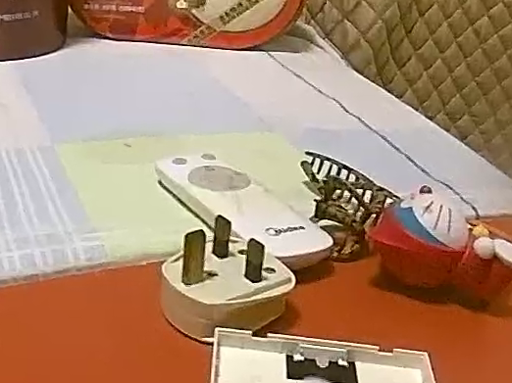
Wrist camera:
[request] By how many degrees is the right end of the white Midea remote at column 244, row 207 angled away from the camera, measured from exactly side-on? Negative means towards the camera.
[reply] -42
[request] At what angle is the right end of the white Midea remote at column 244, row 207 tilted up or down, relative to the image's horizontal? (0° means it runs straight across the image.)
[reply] 32 deg down
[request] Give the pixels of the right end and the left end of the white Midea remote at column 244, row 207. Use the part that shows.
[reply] column 326, row 260 and column 160, row 156
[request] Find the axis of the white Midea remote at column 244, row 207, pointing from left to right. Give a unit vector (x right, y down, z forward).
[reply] (0.65, 0.39, -0.66)
